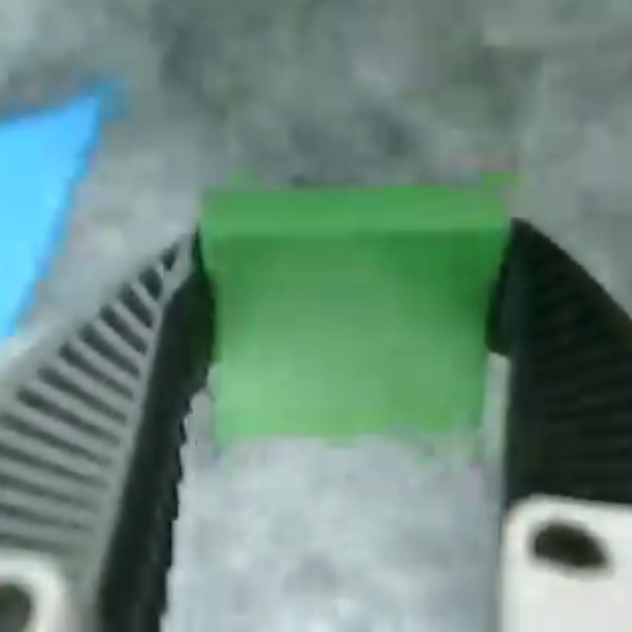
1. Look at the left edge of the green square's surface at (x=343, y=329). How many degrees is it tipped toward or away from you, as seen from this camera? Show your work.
Normal (right, down, forward): x=0.01, y=0.67, z=-0.74
Result: toward by 2°
